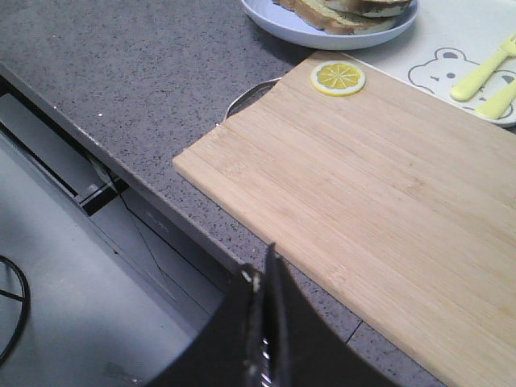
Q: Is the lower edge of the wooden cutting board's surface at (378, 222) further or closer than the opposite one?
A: closer
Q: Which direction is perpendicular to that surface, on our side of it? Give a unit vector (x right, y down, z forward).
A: [-0.03, -0.59, -0.81]
